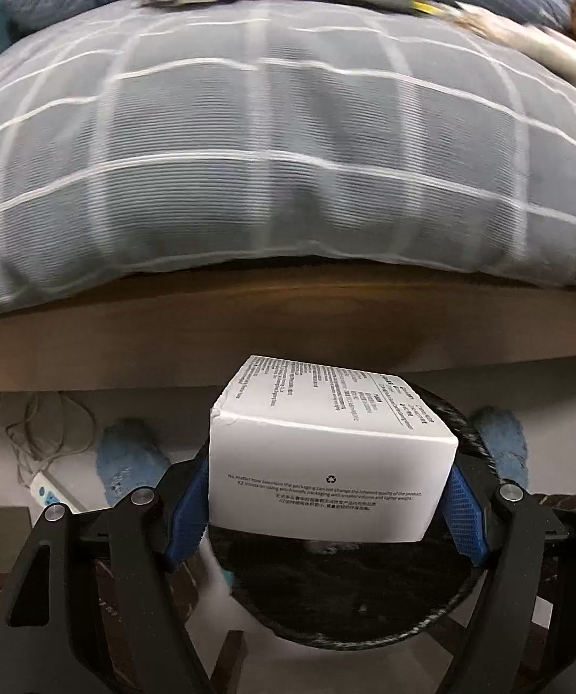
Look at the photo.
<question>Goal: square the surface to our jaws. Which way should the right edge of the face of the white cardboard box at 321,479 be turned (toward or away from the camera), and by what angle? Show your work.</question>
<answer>Normal (right, down, forward): (-0.05, 0.13, -0.99)
Line between the fingertips: (1.00, 0.01, -0.10)
Result: turn it 3° toward the camera</answer>
